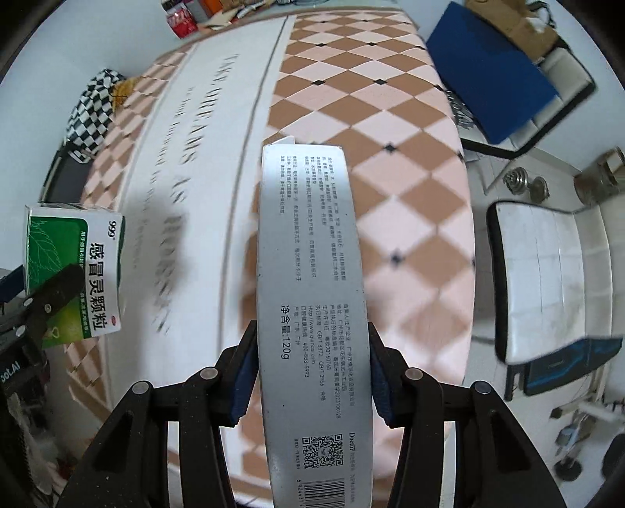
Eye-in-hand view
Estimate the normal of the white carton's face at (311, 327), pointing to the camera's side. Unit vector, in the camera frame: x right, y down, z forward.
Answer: [0.12, -0.35, -0.93]
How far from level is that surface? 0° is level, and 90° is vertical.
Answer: 18°.
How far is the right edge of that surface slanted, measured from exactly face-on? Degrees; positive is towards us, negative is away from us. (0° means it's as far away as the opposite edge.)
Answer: -7
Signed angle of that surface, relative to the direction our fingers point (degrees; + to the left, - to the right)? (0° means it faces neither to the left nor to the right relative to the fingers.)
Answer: -7
